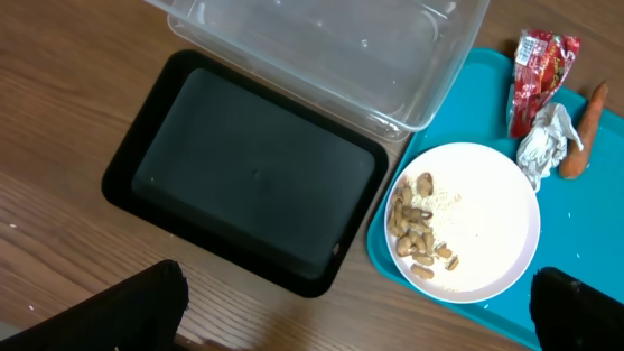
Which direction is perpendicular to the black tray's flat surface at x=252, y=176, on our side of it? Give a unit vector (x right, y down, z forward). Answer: [-0.06, 0.01, -1.00]
